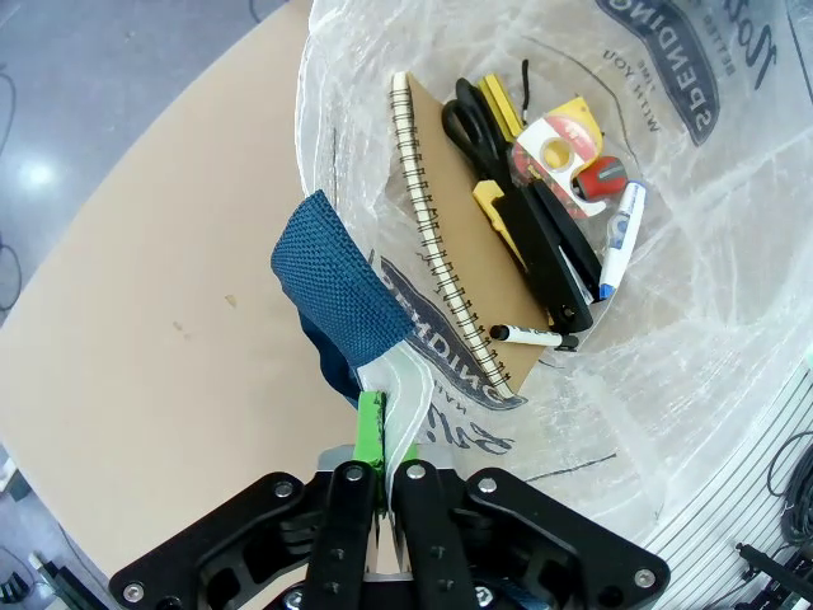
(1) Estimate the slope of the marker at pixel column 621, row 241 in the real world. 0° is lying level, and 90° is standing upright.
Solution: 3°
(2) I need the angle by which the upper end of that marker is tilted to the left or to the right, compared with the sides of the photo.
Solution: 17° to the right
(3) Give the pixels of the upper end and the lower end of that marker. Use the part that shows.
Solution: column 638, row 182 and column 602, row 300
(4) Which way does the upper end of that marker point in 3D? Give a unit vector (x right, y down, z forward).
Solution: [0.33, -0.94, -0.09]
